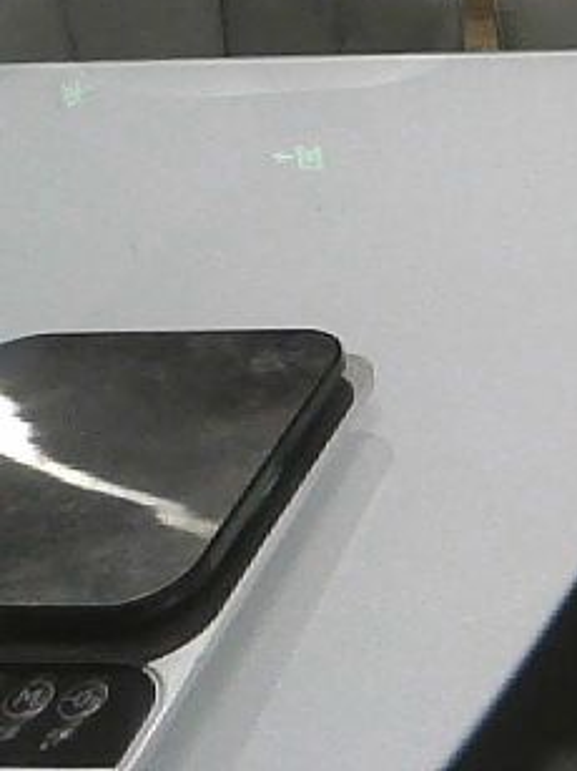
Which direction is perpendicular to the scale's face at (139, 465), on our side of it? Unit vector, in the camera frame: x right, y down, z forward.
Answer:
(-0.21, -0.84, -0.50)
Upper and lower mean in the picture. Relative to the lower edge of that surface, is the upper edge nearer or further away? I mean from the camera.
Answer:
further away
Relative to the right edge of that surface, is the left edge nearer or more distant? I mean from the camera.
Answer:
more distant
